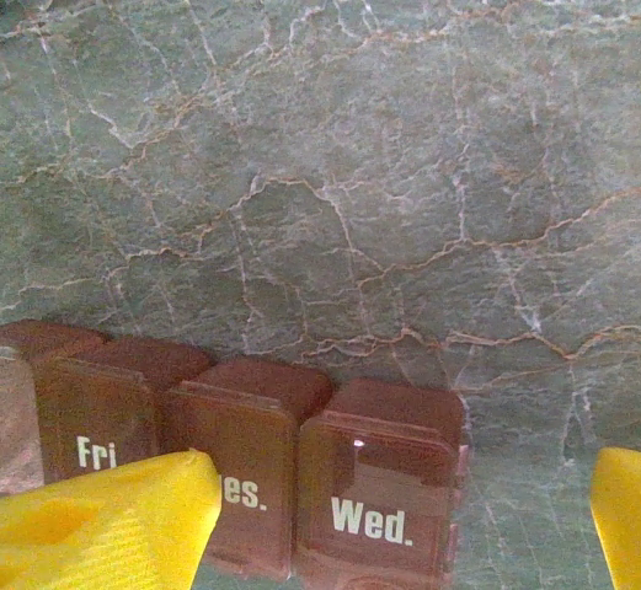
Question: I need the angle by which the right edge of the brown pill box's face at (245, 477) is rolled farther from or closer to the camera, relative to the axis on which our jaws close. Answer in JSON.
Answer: {"direction": "closer", "degrees": 14}

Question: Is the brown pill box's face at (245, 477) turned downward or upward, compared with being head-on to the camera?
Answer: down

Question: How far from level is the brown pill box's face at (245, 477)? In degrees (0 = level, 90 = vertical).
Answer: 3°

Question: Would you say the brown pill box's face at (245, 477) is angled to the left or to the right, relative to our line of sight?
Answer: left

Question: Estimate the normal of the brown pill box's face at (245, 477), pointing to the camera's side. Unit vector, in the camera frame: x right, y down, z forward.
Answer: x=-0.40, y=0.19, z=-0.90

